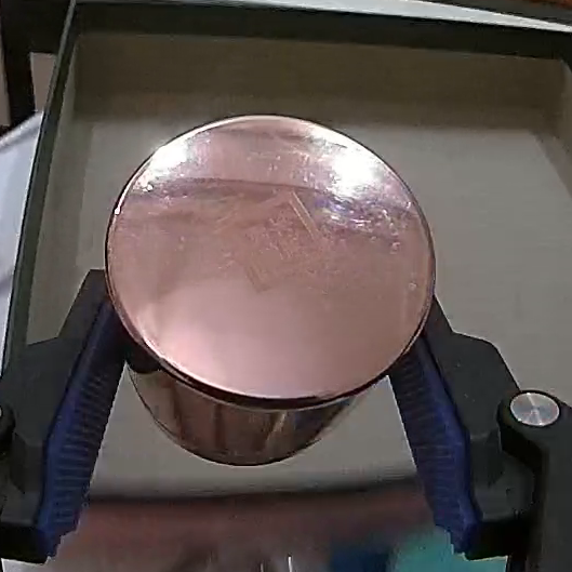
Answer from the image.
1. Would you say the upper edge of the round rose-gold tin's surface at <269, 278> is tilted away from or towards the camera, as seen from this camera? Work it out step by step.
Normal (right, down, forward): (0.13, -0.34, -0.93)
Result: Away.
